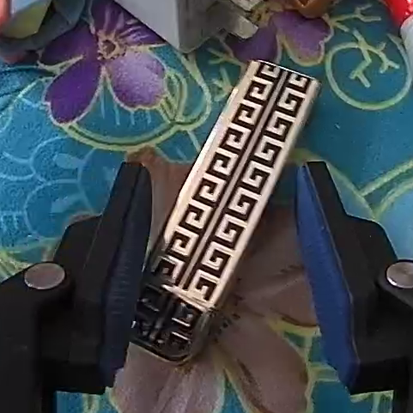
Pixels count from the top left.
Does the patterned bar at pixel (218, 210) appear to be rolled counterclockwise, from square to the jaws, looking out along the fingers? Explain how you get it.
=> Ends: upper (284, 66); lower (149, 351)
Axis, lower to upper (right, down, forward): (0.42, -0.88, 0.22)
Fingers: (0.02, -0.54, 0.84)
Result: No.
